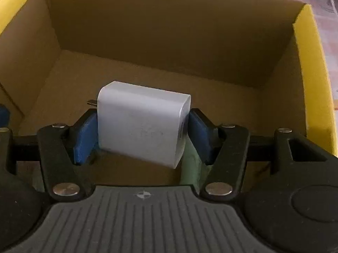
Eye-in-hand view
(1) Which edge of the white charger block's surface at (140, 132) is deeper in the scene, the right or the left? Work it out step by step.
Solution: Normal (right, down, forward): x=-0.19, y=0.45, z=-0.87
Result: the left edge
